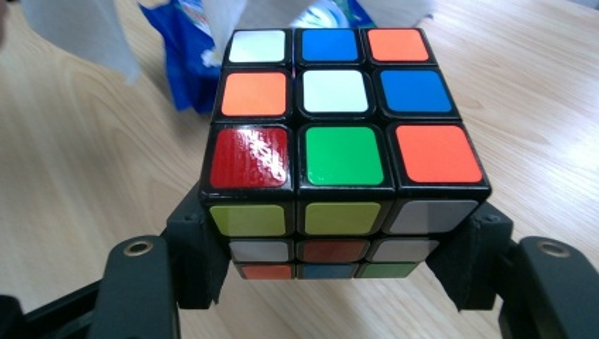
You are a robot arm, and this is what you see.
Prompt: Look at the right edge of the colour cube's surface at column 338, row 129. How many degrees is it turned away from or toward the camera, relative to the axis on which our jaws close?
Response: 1° toward

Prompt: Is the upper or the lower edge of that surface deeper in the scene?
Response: Upper

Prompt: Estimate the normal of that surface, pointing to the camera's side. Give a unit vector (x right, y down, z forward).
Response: (-0.01, -0.49, -0.87)

